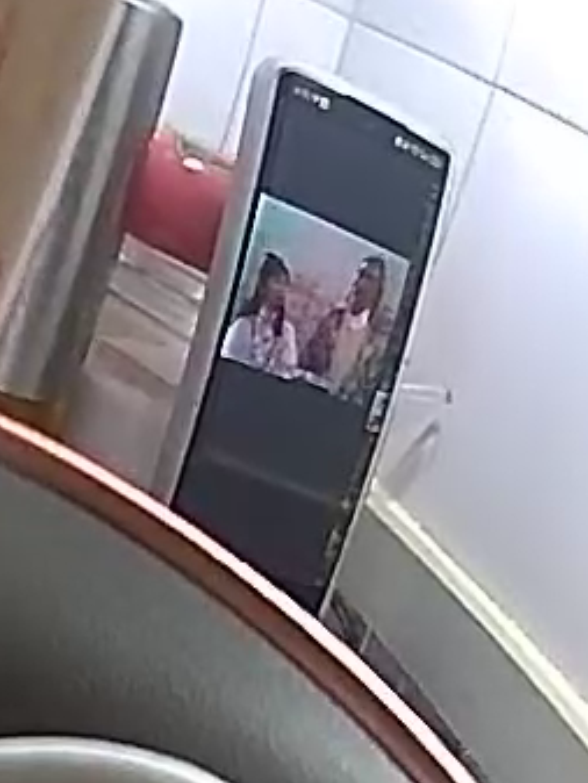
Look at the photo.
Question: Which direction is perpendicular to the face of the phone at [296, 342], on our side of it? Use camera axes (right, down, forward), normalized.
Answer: (0.62, 0.30, -0.73)

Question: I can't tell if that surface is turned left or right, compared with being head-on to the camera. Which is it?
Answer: Right

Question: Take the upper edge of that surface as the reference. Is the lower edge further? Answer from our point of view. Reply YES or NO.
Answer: YES

